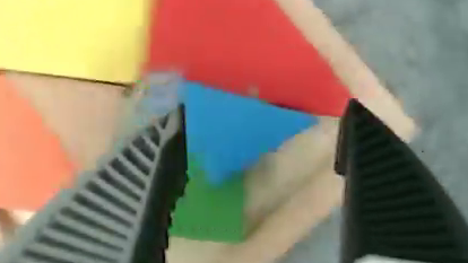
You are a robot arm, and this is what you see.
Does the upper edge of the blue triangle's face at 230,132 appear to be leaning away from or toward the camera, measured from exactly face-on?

toward the camera

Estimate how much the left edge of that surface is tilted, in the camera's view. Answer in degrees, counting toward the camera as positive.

-1

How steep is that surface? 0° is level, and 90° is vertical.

13 deg

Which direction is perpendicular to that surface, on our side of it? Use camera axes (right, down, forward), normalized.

(-0.01, 0.18, -0.98)

